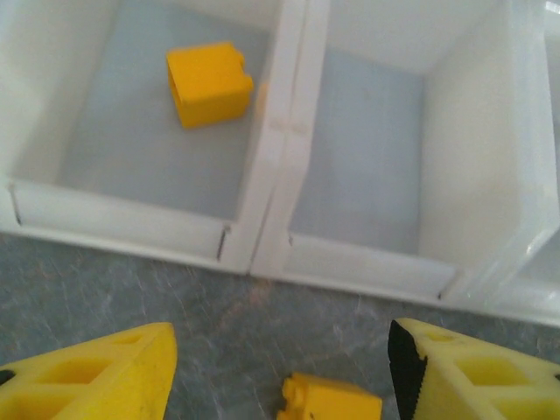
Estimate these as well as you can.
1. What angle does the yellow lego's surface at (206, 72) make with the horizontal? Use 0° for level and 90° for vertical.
3 degrees
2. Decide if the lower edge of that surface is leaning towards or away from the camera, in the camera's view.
Towards
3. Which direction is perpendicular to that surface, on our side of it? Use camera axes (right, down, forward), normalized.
(0.17, -0.23, -0.96)
